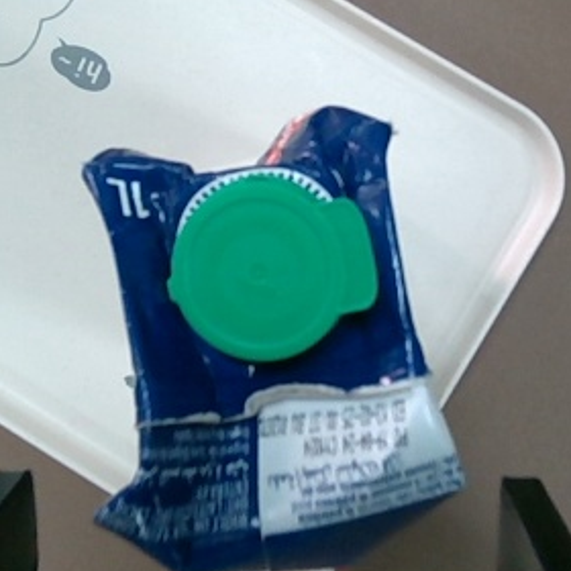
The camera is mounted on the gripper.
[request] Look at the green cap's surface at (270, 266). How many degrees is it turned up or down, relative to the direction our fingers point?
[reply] 7° up.
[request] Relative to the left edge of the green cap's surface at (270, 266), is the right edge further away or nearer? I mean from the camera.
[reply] Nearer.
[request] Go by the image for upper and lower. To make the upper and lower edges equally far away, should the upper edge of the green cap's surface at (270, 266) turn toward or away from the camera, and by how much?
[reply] Turn it 4° away from the camera.
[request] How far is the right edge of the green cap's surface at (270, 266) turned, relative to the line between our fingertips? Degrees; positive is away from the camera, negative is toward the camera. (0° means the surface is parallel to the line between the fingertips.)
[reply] -10
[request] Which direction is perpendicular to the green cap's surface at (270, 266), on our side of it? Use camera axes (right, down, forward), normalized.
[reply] x=-0.21, y=0.09, z=-0.97
